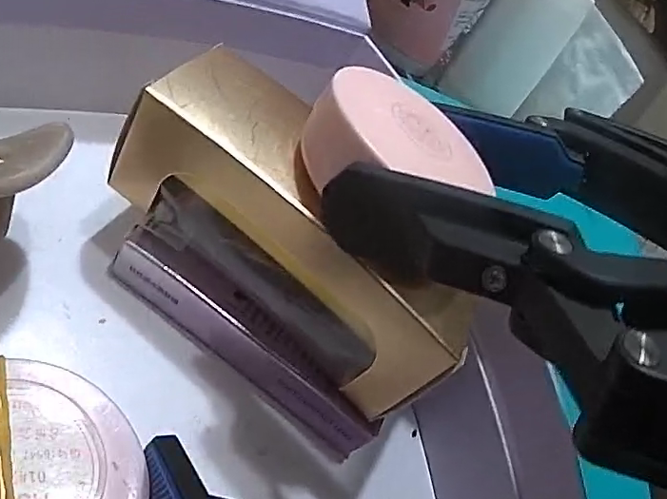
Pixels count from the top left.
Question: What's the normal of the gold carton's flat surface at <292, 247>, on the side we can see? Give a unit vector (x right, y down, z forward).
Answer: (-0.34, 0.48, -0.81)

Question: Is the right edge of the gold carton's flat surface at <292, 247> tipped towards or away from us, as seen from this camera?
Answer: towards us

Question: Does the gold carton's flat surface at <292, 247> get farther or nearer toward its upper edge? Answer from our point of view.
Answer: nearer

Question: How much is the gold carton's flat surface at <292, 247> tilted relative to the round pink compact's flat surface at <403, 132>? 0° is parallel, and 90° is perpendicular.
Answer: 87°

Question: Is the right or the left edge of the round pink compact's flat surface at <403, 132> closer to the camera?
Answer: the left edge

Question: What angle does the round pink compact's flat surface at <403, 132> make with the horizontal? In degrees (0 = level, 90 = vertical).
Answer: 1°

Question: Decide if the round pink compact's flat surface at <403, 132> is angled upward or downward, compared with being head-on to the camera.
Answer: upward

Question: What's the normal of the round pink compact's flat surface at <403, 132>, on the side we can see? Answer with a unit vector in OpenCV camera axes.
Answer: (0.54, -0.56, -0.63)

